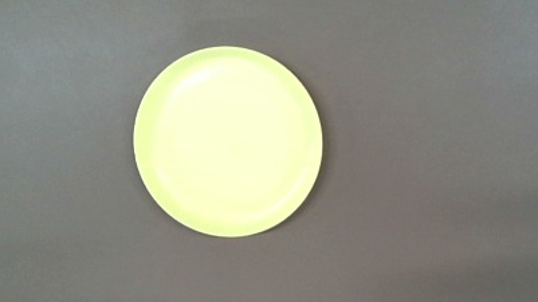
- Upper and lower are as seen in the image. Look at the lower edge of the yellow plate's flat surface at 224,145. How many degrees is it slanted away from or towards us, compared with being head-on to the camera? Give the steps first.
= Normal (right, down, forward): x=-0.09, y=0.12, z=-0.99
Result: Away from us by 6 deg
